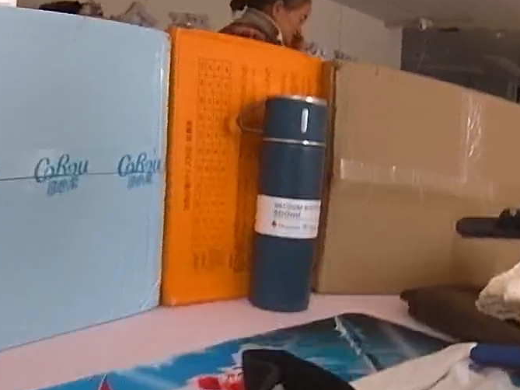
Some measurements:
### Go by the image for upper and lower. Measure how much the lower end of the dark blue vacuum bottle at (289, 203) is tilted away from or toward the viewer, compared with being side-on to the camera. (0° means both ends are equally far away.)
away by 5°

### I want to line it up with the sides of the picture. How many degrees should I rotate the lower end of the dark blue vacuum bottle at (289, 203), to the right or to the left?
turn it right by 8°

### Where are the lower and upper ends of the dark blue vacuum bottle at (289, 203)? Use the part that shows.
(273, 310) and (304, 95)

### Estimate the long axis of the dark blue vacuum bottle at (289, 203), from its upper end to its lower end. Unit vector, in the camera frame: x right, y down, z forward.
(-0.14, 0.99, 0.08)

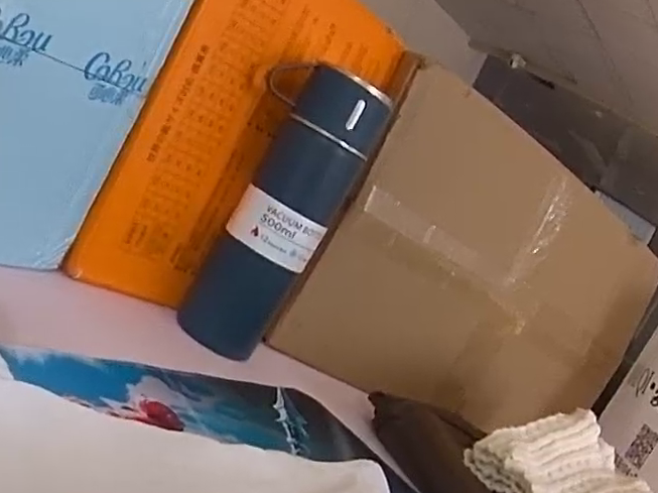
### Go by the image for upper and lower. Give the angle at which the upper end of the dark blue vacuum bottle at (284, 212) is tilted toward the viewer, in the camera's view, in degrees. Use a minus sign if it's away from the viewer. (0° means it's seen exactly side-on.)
5

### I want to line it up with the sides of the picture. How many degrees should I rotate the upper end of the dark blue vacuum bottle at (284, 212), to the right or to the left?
turn it left by 31°

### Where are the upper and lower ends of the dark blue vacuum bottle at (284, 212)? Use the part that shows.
(361, 78) and (204, 345)

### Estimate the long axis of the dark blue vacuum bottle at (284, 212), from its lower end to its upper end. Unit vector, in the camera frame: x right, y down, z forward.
(0.53, -0.84, -0.09)

